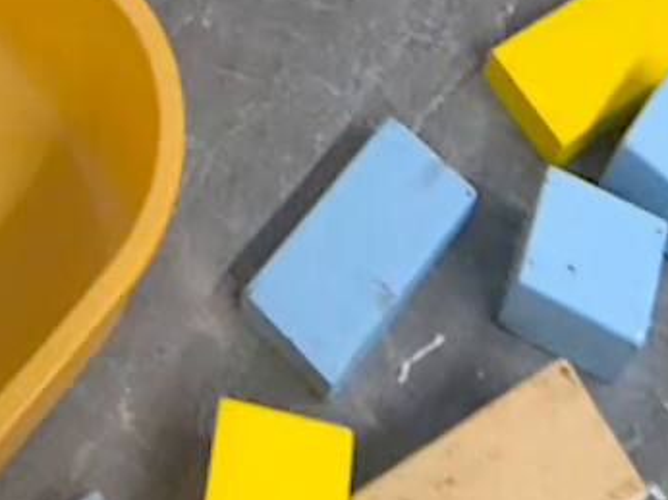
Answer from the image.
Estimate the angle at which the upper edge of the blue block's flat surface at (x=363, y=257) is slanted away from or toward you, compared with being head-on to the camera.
21° away from me
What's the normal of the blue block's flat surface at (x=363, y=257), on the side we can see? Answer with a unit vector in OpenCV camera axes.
(0.12, -0.36, -0.93)
